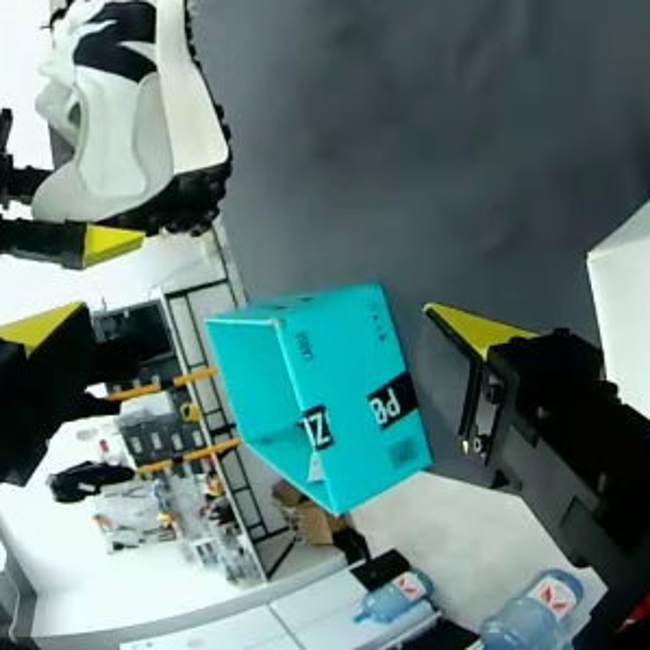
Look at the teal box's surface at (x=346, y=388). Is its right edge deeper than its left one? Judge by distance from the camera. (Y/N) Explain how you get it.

Normal (right, down, forward): (0.45, -0.01, -0.89)
Result: Y

